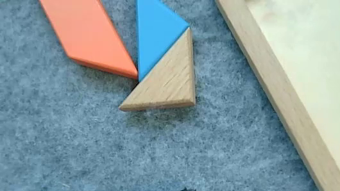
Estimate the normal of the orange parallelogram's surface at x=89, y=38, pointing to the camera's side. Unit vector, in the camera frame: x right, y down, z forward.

(-0.20, -0.26, -0.94)

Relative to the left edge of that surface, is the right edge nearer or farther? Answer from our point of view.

Nearer

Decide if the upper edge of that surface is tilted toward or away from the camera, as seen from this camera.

Away

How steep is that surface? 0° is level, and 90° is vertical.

2°

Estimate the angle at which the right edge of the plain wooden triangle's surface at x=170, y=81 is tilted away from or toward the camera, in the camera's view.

14° toward

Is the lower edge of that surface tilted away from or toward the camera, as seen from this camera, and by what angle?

21° toward

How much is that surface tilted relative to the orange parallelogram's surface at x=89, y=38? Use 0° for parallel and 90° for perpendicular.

3°

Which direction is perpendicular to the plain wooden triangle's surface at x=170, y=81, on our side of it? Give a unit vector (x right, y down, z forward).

(-0.24, -0.30, -0.92)

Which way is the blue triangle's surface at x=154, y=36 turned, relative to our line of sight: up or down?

Up

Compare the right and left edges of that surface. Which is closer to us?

Right

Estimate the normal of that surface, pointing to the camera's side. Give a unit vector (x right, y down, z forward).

(-0.21, -0.26, -0.94)

